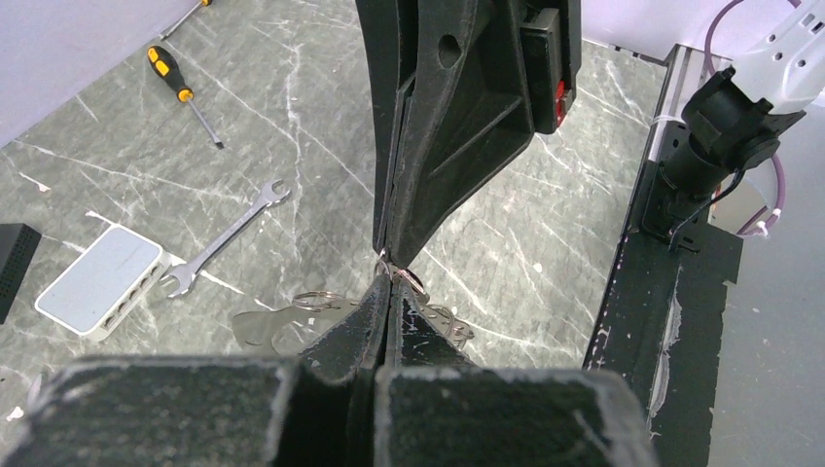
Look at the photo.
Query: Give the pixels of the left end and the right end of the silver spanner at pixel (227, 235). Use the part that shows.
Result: (165, 294) and (284, 182)
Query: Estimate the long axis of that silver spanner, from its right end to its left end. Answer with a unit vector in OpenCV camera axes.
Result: (-0.56, 0.70, -0.45)
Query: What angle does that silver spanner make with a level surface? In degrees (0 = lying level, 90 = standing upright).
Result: 0°
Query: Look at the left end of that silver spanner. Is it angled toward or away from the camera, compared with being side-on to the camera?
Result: toward
